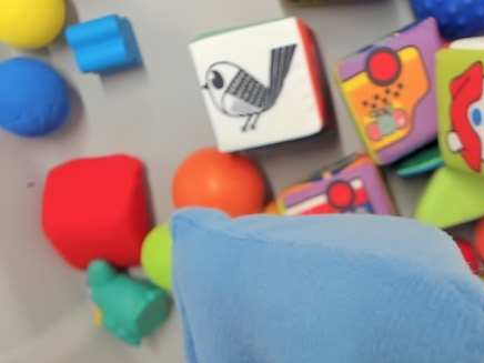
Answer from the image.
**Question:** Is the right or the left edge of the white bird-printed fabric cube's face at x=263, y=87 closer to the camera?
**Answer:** right

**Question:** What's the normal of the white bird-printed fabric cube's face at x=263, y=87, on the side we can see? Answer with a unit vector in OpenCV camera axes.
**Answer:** (-0.18, 0.15, -0.97)

